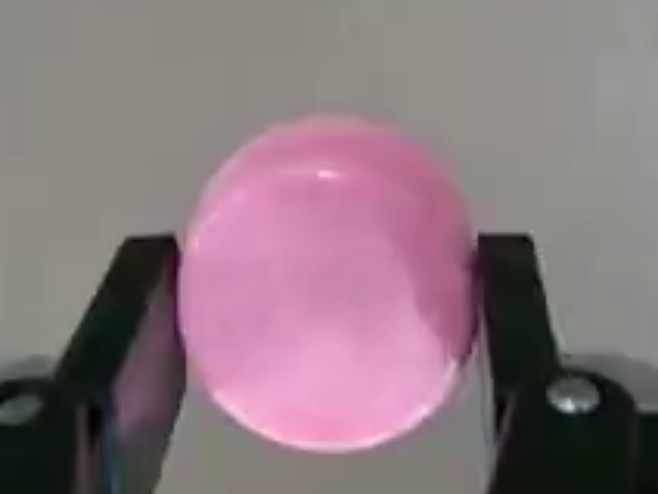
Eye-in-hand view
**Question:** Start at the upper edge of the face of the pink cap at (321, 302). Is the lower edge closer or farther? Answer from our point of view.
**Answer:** Farther

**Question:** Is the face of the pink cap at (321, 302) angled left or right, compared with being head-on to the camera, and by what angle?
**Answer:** 4° left

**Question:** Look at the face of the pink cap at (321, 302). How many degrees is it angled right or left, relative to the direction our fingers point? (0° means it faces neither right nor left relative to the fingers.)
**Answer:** 0°

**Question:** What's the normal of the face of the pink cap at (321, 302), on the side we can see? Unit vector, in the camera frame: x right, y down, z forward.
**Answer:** (-0.06, 0.30, -0.95)

